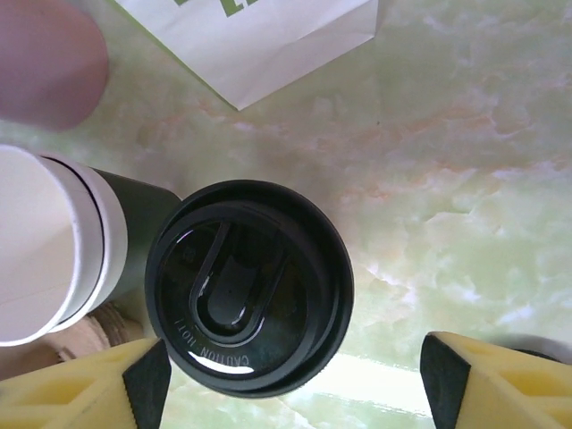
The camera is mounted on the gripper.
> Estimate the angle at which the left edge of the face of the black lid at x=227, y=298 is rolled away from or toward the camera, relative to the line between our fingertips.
Away by 12°.
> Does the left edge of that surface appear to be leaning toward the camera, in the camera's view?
No.
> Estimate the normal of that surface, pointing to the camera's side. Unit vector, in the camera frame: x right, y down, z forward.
(-0.23, 0.06, -0.97)
